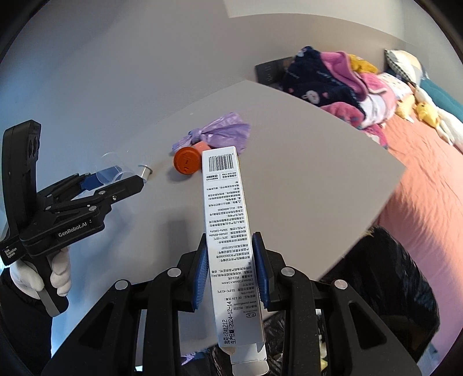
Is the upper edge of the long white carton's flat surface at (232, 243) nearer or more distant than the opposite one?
more distant
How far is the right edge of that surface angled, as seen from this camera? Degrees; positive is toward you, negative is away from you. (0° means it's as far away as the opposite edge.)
4
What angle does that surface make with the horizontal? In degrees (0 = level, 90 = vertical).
11 degrees
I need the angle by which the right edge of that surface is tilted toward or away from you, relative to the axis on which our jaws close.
5 degrees toward
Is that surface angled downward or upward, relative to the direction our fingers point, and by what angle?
42 degrees up
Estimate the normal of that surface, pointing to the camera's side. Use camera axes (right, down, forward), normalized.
[-0.08, -0.49, -0.87]
